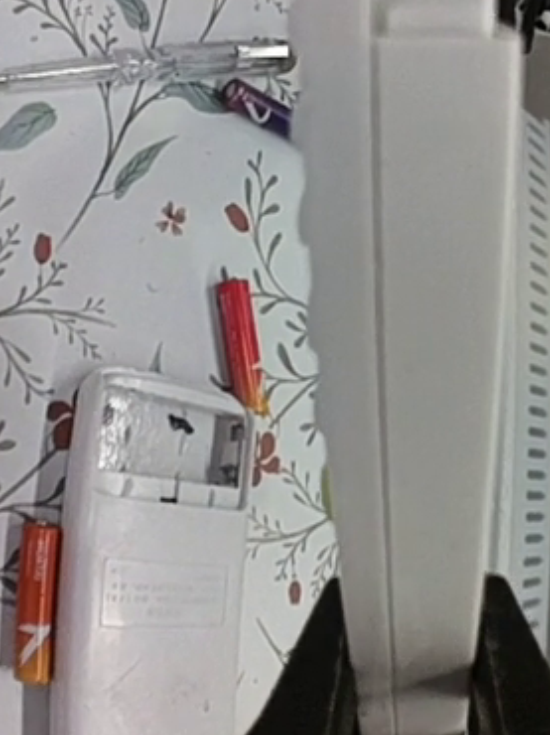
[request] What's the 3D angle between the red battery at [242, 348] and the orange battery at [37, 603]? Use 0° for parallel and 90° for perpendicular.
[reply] 20 degrees
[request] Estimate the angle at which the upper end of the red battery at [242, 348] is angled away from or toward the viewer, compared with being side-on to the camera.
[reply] away from the viewer by 2 degrees
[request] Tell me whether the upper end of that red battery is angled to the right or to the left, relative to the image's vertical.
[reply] to the left
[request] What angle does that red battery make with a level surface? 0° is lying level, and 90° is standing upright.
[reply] 2 degrees
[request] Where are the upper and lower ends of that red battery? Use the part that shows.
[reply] [231, 280] and [254, 416]
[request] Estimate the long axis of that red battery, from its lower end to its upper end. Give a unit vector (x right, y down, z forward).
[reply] x=-0.17, y=-0.99, z=0.00
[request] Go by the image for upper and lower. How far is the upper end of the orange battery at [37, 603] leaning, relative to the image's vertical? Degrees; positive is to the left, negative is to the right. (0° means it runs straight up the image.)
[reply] -4
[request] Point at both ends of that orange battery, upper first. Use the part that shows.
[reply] [43, 523] and [33, 683]
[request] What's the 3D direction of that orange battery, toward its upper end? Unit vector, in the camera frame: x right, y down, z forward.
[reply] x=0.12, y=-0.97, z=0.19
